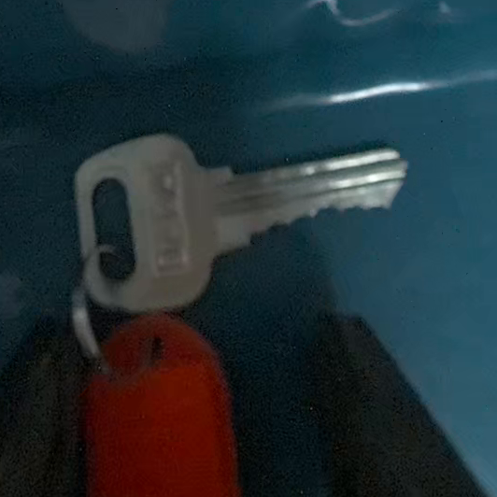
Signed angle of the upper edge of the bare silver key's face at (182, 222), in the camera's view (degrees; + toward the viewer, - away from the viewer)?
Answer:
7
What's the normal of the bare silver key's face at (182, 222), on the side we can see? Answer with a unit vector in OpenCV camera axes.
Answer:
(0.17, 0.15, -0.97)
